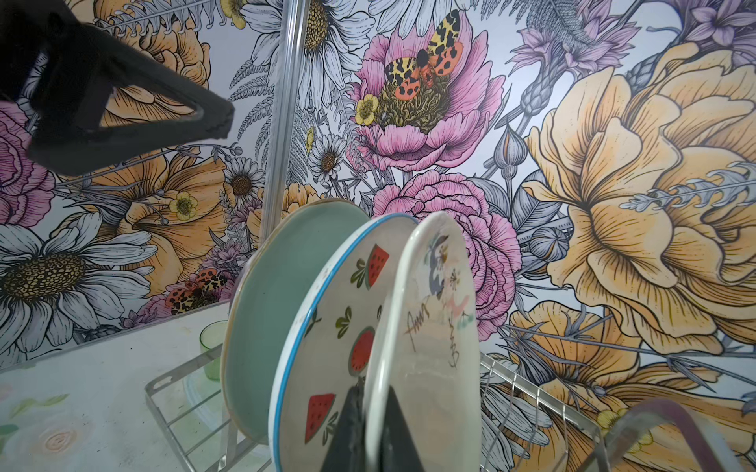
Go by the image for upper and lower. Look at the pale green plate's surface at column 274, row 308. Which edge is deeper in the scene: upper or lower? the lower edge
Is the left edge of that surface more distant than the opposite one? no
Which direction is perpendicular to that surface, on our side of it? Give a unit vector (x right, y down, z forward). x=0.87, y=0.16, z=-0.48
